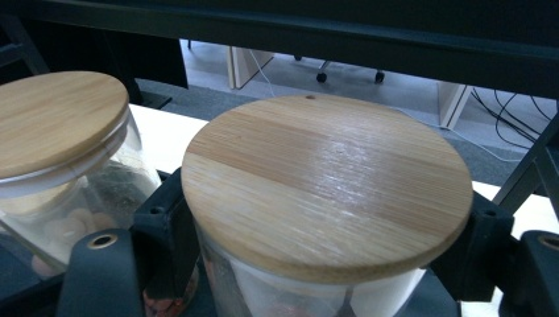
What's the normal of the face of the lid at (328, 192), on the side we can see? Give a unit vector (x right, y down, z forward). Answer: x=0.01, y=-0.77, z=-0.64
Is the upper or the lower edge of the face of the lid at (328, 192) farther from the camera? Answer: Upper
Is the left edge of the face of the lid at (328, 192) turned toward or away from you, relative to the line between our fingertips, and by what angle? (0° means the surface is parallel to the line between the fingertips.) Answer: 0°
